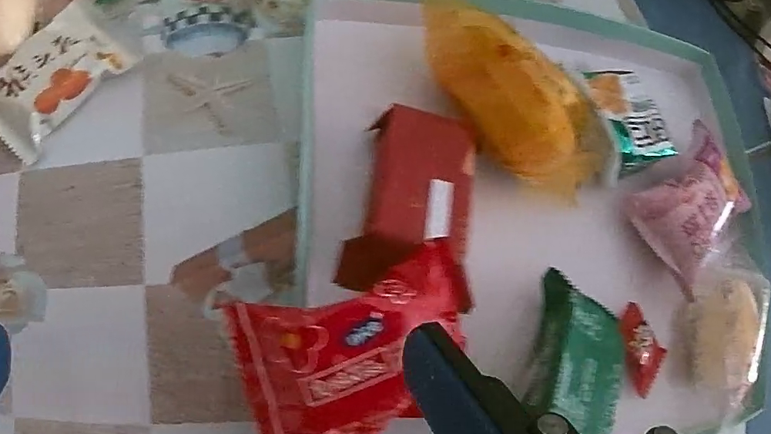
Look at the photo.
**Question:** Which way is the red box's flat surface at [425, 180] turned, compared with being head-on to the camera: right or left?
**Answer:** right

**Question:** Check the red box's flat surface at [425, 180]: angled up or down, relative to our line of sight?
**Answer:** up

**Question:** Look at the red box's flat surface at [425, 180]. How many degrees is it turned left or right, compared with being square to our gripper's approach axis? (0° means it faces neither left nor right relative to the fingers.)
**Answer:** 9° left

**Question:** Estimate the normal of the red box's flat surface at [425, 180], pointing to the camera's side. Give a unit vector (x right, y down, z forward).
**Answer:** x=0.24, y=-0.29, z=-0.93

